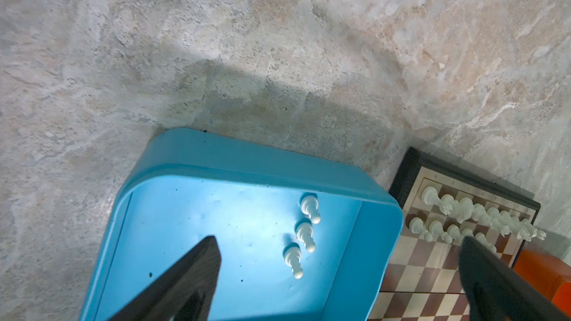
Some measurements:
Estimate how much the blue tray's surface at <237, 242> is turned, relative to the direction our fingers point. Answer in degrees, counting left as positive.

-24

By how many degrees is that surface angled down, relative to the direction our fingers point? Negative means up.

-12

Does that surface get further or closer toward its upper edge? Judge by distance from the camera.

closer

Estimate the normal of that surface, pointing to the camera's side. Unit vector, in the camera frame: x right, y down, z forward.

x=0.23, y=0.41, z=-0.88

